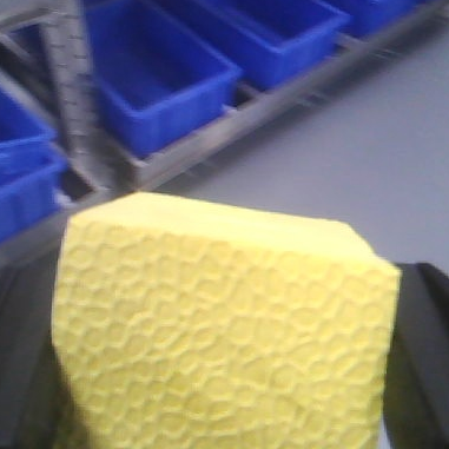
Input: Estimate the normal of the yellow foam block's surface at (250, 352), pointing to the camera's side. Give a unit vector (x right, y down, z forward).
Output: [0.00, 0.19, -0.98]
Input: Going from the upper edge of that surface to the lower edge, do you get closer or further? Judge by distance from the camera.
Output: Further
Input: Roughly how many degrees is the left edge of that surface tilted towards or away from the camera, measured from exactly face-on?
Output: 3° towards
